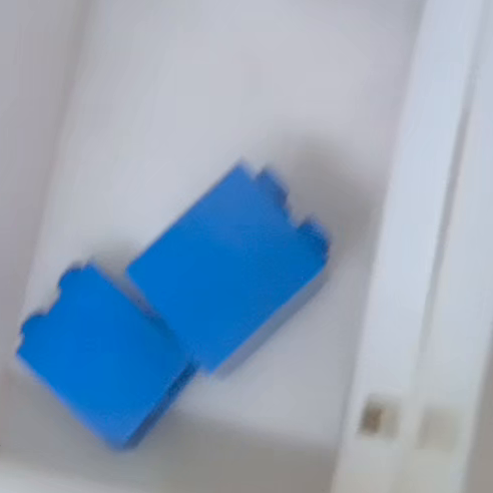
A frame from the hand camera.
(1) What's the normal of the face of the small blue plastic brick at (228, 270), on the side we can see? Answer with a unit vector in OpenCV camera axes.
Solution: x=-0.08, y=-0.19, z=-0.98
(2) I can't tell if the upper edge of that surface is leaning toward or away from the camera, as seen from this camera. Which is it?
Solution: Away from the camera
